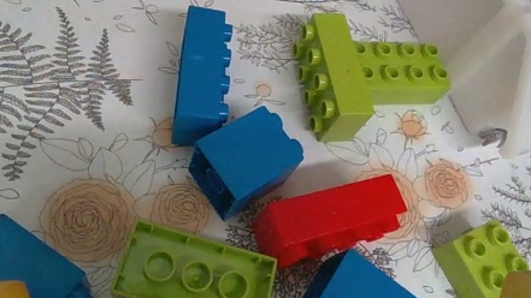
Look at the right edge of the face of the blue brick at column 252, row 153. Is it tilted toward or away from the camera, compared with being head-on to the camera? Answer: Away from the camera
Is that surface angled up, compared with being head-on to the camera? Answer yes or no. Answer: Yes
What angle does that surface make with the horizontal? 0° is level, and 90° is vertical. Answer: 1°
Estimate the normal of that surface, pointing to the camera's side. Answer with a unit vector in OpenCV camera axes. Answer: [0.26, -0.41, -0.87]
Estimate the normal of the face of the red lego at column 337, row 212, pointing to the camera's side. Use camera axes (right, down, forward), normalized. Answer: [0.26, -0.40, -0.88]
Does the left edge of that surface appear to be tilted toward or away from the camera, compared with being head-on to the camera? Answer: Toward the camera
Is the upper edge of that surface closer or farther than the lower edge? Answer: Farther
